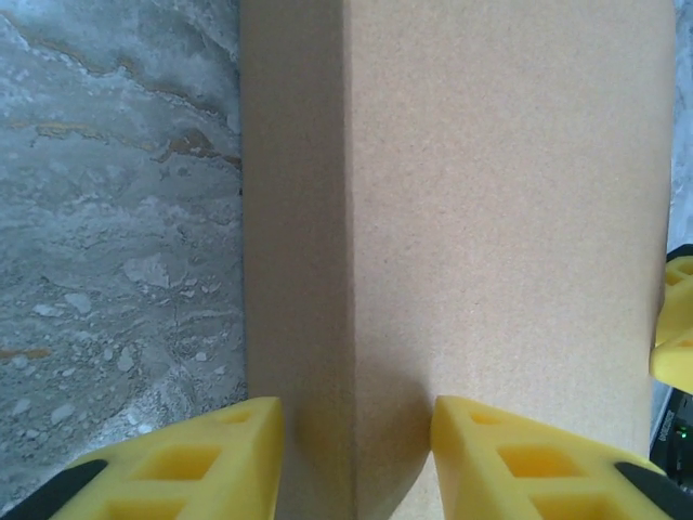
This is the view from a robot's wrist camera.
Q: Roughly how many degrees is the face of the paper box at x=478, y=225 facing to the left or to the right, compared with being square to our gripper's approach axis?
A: Right by 42 degrees.
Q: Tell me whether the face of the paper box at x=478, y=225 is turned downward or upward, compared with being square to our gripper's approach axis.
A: Up.
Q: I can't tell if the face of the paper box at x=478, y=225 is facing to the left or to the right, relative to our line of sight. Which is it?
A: Right.
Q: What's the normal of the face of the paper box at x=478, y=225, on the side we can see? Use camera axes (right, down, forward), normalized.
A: x=0.62, y=0.02, z=-0.79
